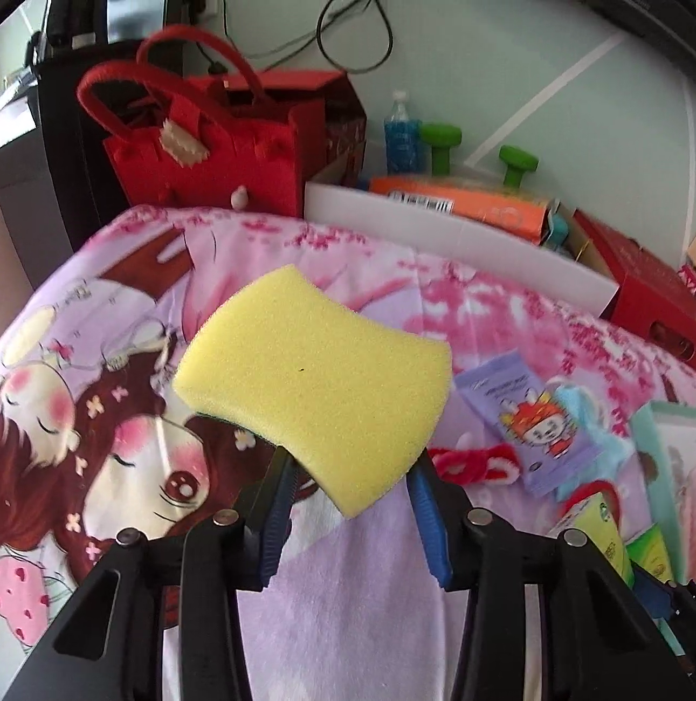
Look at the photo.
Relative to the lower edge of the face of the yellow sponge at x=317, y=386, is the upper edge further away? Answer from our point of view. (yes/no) yes
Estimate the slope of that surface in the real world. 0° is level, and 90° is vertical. 11 deg
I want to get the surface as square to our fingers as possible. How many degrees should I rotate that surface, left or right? turn it left by 4 deg
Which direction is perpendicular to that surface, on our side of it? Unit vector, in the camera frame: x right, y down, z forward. x=0.07, y=-0.52, z=-0.85
